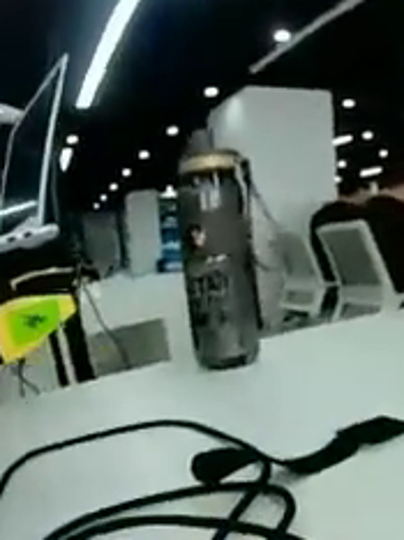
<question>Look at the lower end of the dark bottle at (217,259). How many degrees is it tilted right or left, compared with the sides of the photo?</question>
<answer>Right by 4°</answer>
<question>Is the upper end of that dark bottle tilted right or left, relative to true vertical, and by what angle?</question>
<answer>Right by 2°</answer>
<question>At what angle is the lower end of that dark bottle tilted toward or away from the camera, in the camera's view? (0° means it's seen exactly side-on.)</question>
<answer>Toward the camera by 3°</answer>
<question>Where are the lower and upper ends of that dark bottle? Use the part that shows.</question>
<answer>(227,368) and (212,149)</answer>
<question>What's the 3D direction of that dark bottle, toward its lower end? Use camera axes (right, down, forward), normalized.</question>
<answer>(0.09, 1.00, -0.03)</answer>
